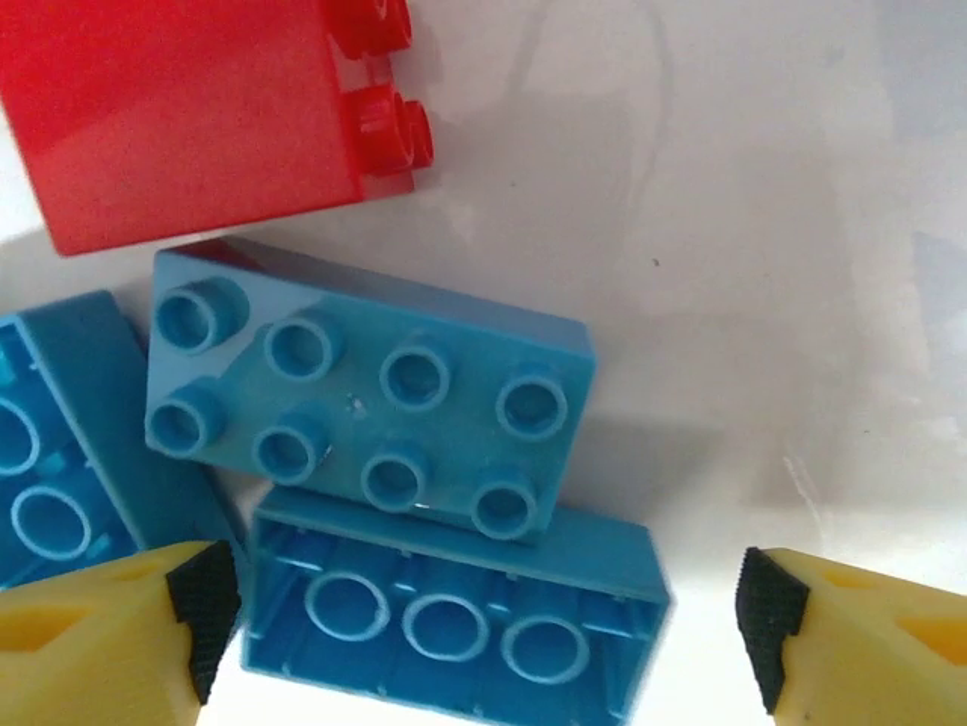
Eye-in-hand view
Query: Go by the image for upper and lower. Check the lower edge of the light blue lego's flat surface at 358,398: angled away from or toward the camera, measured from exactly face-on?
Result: away
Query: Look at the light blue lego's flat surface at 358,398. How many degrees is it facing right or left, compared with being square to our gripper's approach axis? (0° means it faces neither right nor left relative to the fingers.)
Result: left by 3 degrees
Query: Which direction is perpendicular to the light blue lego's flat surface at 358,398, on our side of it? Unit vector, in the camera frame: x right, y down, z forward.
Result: x=-0.06, y=0.29, z=-0.95
